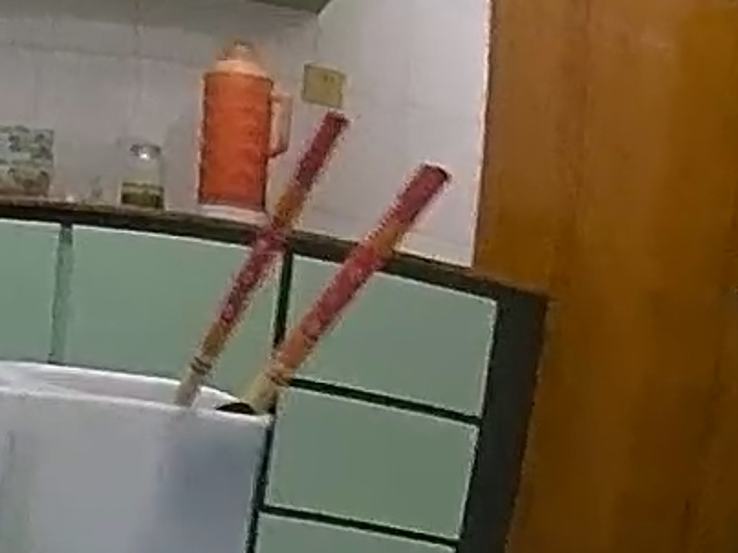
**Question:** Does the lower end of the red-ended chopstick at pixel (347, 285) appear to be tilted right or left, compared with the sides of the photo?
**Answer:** Left

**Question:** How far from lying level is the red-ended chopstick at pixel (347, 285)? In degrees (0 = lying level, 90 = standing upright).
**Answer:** 61°

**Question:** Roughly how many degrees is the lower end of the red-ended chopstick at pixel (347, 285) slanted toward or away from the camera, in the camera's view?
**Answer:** Away from the camera by 3°

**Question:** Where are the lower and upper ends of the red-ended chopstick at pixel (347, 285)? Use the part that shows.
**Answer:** (250, 407) and (442, 166)

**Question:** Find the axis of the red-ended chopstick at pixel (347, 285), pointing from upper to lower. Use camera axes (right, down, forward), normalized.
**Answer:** (-0.62, 0.78, 0.03)

